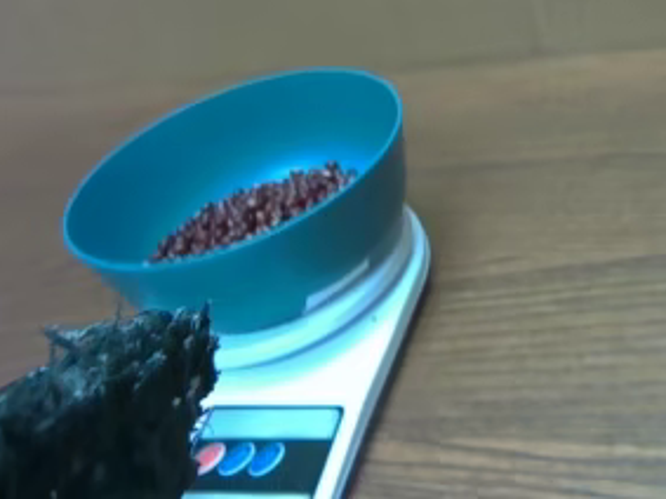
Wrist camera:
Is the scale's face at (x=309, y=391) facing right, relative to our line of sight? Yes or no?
no
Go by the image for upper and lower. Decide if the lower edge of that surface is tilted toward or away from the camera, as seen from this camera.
toward
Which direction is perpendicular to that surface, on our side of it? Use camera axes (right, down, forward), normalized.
[-0.32, -0.70, -0.63]
